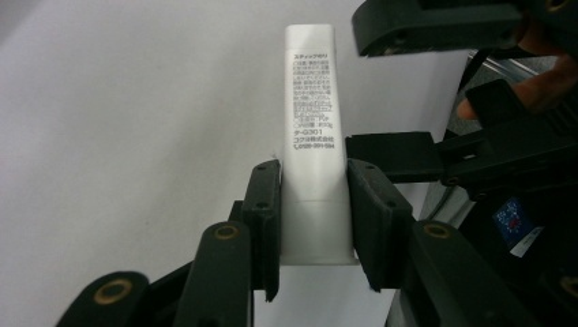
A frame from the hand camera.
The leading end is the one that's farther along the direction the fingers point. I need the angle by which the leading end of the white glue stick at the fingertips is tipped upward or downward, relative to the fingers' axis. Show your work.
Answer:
Ends: upper <307, 25>; lower <320, 264>
Axis, lower to upper (right, down, forward): (-0.03, -0.95, 0.31)
Fingers: (0.00, -0.30, 0.95)
Result: upward by 55°
